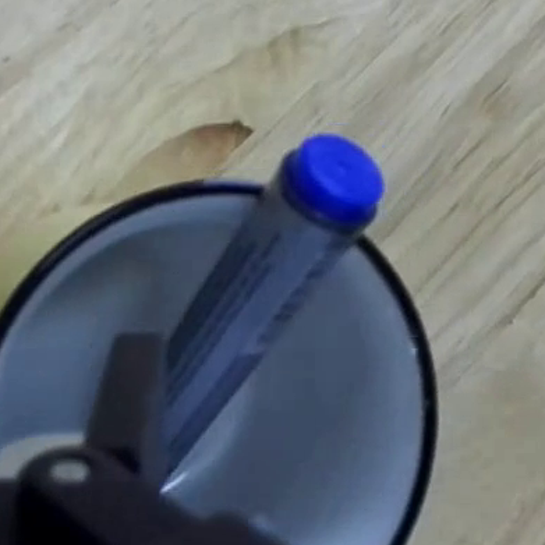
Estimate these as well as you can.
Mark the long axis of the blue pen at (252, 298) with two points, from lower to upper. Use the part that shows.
(146, 452) and (357, 145)
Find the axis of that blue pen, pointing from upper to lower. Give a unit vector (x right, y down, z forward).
(-0.47, 0.68, 0.57)
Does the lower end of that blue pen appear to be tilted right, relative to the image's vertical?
No.
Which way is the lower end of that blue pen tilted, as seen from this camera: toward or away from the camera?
Away.
